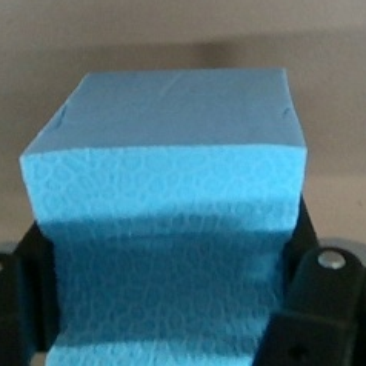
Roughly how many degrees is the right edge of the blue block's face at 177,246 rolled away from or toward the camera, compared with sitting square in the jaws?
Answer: 3 deg away
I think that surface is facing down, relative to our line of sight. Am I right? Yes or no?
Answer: yes
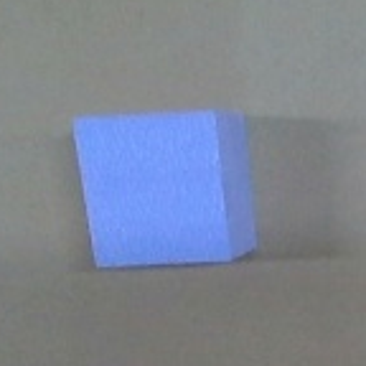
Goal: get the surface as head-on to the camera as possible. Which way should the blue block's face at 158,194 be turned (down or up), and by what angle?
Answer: turn it 5 deg up
